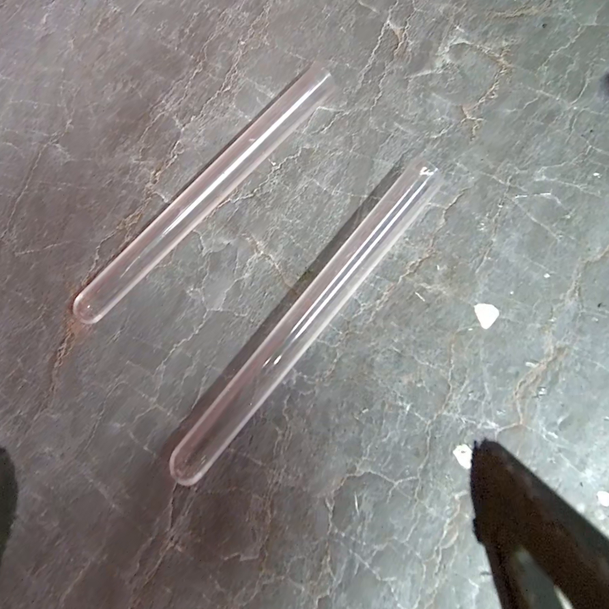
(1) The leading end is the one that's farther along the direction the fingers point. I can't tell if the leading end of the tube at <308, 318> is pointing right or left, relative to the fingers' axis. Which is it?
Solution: right
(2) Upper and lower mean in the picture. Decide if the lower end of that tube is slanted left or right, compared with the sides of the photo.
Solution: left
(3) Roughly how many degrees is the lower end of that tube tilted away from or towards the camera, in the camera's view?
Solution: towards by 6 deg
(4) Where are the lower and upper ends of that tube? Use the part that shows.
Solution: <175, 480> and <433, 166>
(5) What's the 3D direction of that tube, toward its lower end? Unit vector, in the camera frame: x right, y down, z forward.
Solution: (-0.66, 0.74, -0.11)
